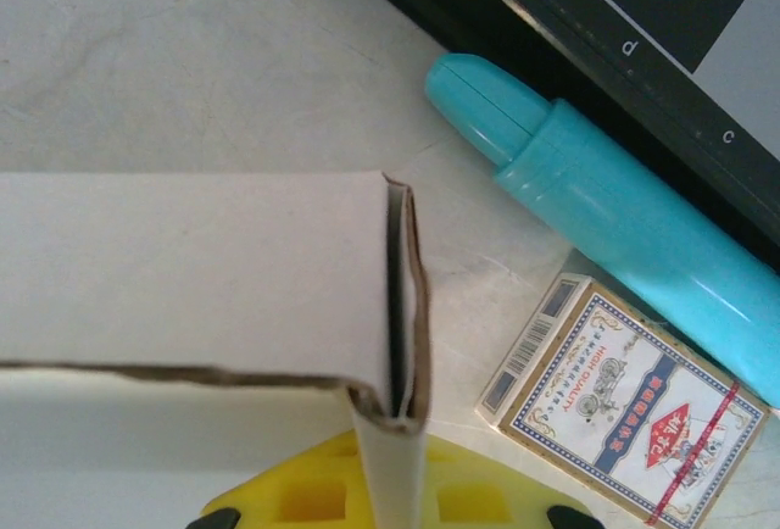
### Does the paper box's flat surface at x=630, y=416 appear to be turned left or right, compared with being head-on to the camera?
right

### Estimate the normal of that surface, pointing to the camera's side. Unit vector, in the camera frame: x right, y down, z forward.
x=0.16, y=0.04, z=-0.99

